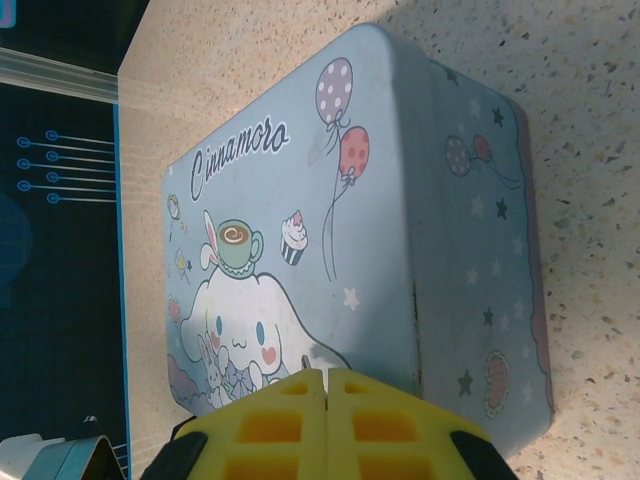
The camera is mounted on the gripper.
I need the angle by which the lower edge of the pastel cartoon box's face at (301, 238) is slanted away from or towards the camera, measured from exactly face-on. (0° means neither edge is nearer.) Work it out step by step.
Normal (right, down, forward): x=-0.78, y=0.00, z=-0.63
Result: 0°
